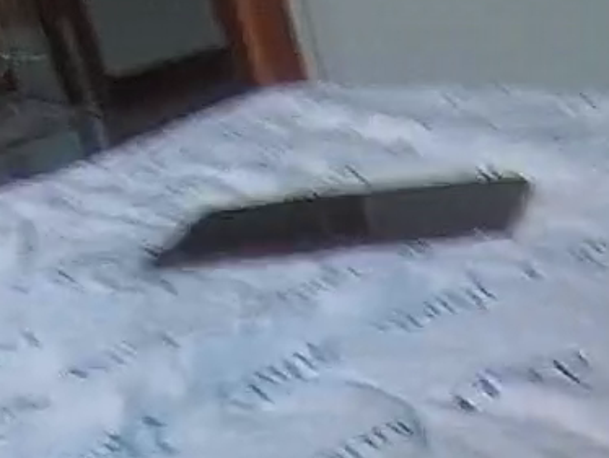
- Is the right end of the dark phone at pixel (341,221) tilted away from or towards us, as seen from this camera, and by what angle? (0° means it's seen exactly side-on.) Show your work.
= Ends: right (532,203); left (150,247)
Axis, left to right (right, down, forward): x=0.93, y=-0.13, z=-0.35
Result: 19 degrees towards
